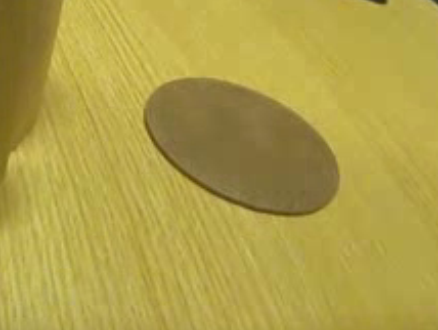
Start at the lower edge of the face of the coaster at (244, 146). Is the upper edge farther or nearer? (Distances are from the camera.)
Farther.
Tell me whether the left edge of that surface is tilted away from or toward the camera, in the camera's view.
Toward.
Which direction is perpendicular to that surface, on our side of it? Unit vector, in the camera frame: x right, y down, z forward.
[0.38, -0.71, -0.60]
